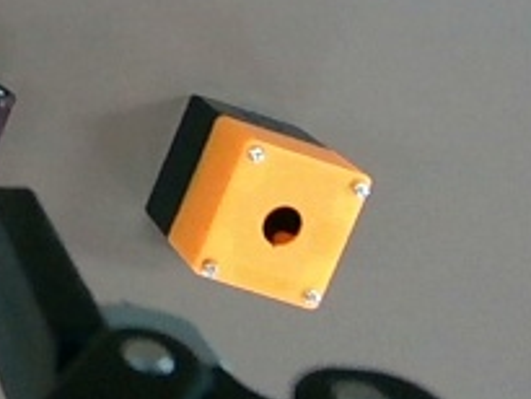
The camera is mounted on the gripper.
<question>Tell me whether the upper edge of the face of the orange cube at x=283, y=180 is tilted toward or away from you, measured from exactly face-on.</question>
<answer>toward me</answer>
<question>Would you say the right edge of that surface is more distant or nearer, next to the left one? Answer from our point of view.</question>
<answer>more distant</answer>
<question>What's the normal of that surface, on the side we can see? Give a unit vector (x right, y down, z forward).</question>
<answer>[0.45, 0.40, -0.80]</answer>
